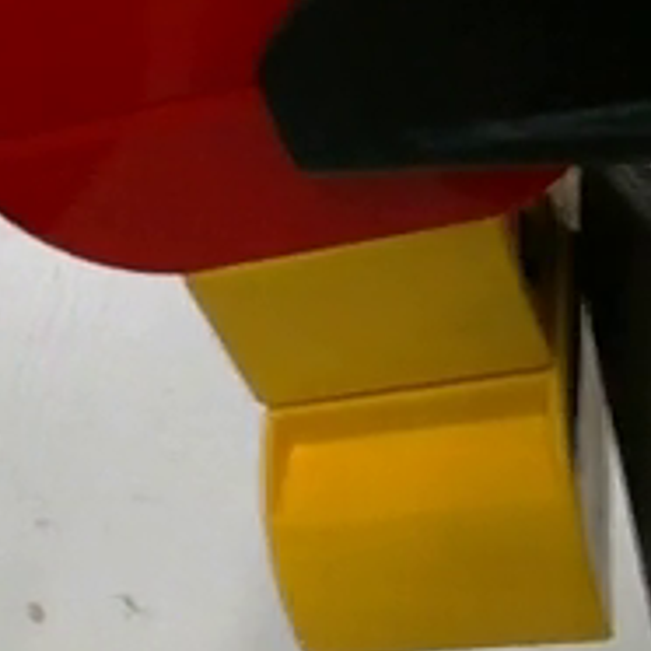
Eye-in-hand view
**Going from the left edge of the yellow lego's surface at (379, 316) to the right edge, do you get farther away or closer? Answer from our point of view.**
closer

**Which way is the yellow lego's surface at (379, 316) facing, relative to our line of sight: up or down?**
down

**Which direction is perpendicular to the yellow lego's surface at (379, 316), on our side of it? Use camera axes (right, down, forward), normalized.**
(-0.14, 0.69, -0.71)

